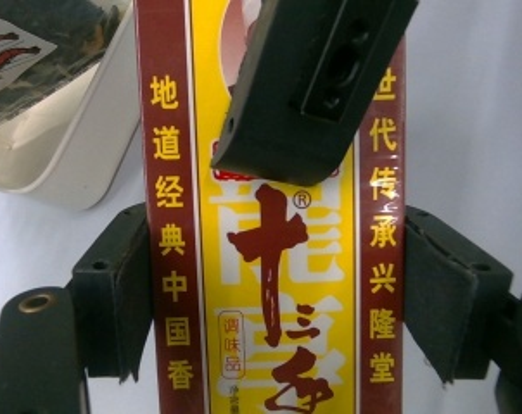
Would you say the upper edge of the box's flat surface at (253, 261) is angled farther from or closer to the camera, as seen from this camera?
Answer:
Closer.
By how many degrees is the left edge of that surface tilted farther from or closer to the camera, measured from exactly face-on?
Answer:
3° closer.
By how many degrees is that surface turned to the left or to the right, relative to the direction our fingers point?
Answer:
0°.
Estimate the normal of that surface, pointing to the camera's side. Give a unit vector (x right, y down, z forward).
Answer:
(0.07, 0.08, -0.99)
